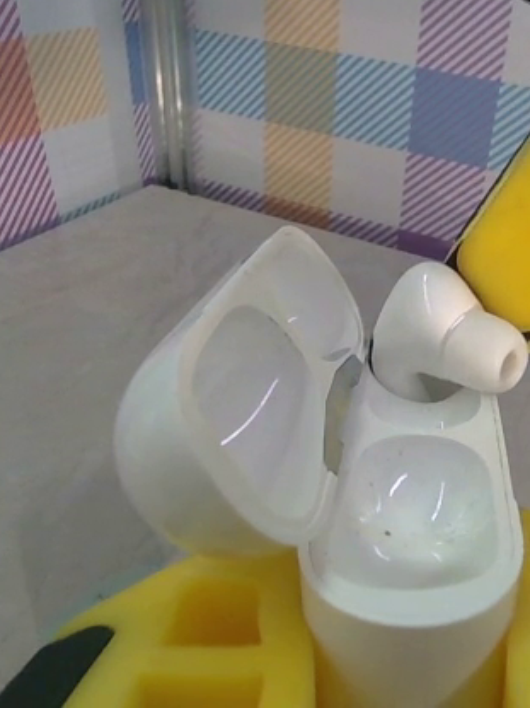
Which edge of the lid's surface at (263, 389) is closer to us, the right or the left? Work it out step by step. Normal (right, down, forward): [0.76, -0.50, -0.43]
Result: the left edge
